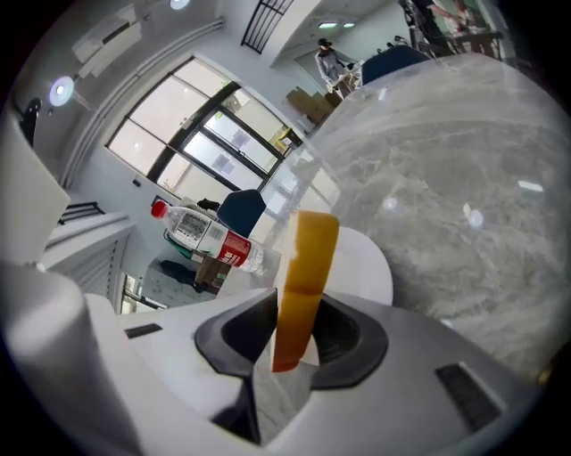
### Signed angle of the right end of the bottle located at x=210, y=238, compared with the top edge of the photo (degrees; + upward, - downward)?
-28

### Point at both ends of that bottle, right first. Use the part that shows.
x=265, y=264 and x=153, y=205

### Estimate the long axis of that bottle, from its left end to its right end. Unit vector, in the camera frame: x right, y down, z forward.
[0.75, 0.48, 0.45]

